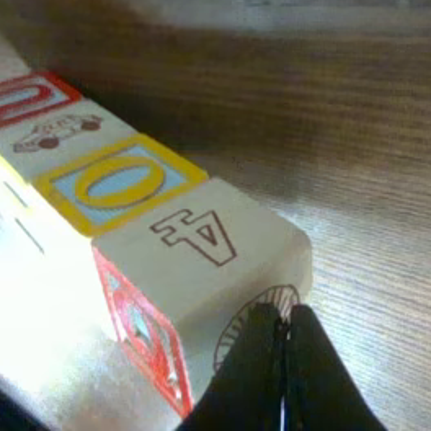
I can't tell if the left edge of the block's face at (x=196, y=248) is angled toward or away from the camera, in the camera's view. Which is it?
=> Away
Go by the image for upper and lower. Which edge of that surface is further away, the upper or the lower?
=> The upper edge
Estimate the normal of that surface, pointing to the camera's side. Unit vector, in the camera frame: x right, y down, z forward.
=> [-0.11, -0.76, -0.64]
